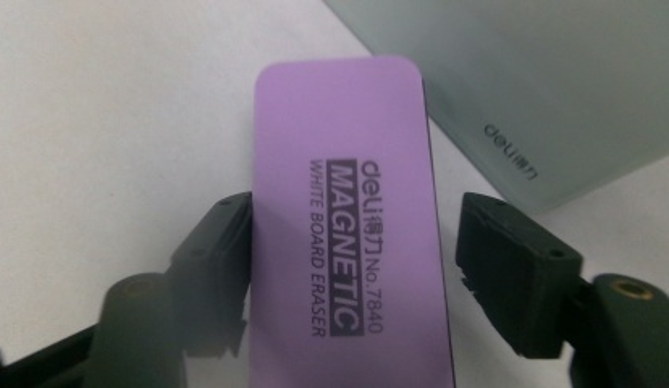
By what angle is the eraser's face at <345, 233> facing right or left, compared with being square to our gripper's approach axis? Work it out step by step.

Normal (right, down, forward): [-0.04, -0.22, -0.97]
Fingers: [-0.03, -0.31, 0.95]
Result: 5 deg left

